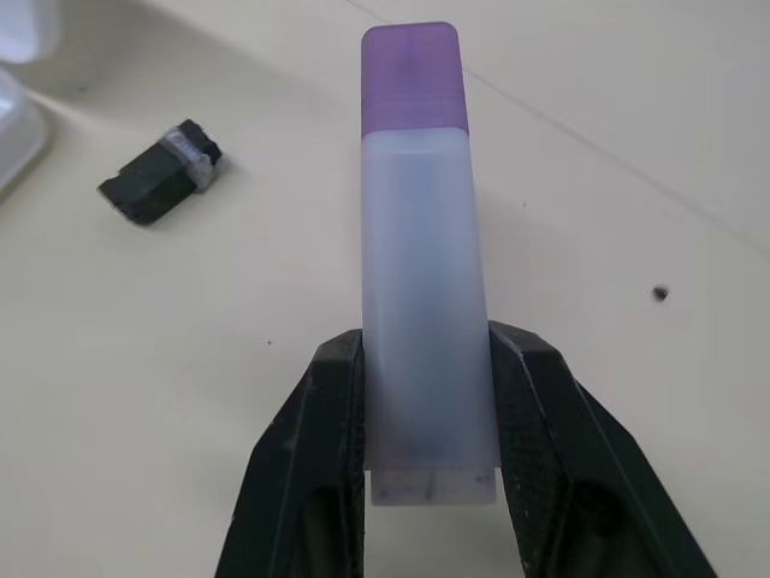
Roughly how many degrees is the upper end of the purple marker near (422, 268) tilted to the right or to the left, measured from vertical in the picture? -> 3 deg left.
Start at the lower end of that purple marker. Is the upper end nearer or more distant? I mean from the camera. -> More distant.
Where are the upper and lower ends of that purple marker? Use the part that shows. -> (409, 24) and (435, 503)
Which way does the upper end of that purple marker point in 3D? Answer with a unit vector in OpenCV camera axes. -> x=-0.02, y=-0.95, z=0.31
